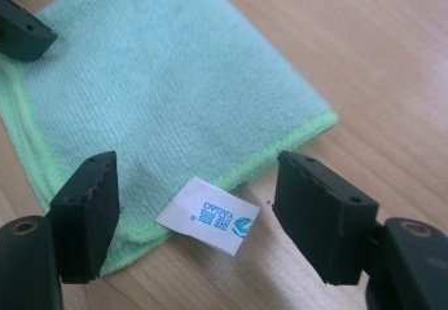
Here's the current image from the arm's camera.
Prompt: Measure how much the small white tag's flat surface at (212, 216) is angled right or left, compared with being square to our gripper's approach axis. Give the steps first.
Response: Normal (right, down, forward): [0.10, -0.39, -0.92]
Fingers: [-0.17, -0.31, 0.94]
Result: 6 degrees left

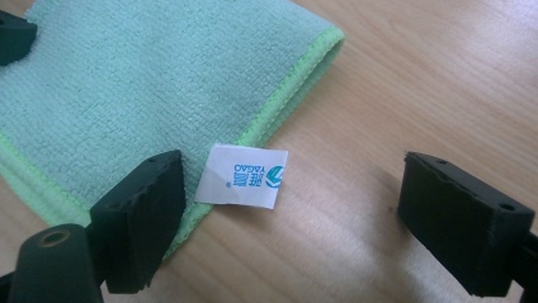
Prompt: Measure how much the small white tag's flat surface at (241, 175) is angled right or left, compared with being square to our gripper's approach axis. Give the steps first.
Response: Normal (right, down, forward): [-0.15, -0.17, -0.97]
Fingers: [-0.01, -0.31, 0.95]
Result: 10 degrees left

